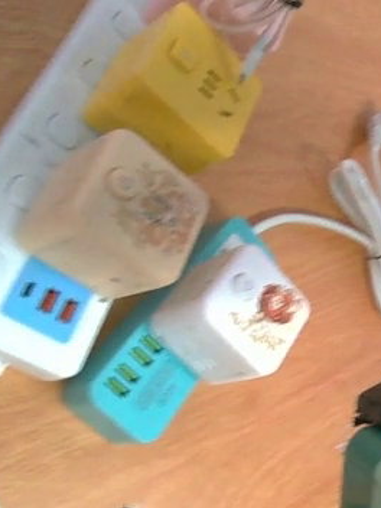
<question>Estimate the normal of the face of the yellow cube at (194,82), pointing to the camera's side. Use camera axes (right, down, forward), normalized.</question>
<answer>(0.57, -0.17, -0.80)</answer>
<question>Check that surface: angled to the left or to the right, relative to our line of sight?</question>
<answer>to the right</answer>
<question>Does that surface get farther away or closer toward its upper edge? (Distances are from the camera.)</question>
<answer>farther away</answer>
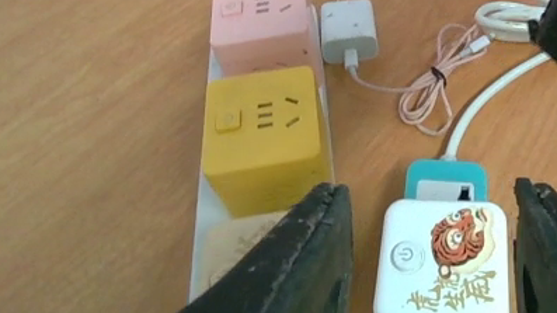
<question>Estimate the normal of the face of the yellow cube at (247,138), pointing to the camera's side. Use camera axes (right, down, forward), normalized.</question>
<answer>(-0.18, -0.48, -0.86)</answer>
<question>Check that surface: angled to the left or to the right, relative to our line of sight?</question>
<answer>to the left</answer>
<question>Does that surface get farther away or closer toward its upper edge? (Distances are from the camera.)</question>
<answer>farther away</answer>
